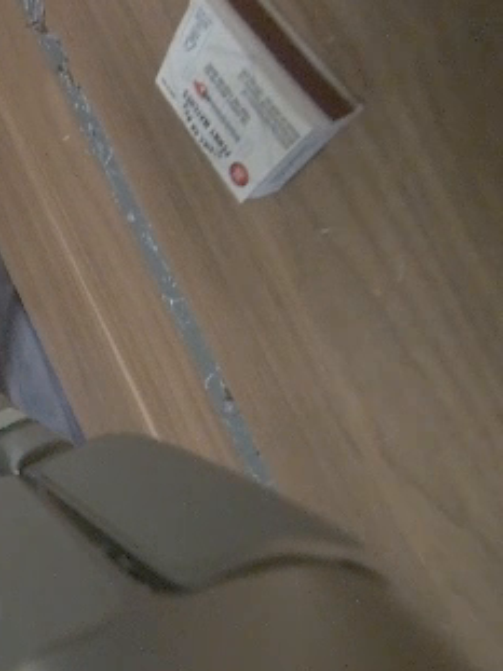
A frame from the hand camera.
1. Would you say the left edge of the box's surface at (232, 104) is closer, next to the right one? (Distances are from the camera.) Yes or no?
No.
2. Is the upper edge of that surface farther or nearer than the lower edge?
Nearer.
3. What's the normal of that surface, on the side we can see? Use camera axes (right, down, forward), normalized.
x=-0.78, y=0.40, z=-0.48
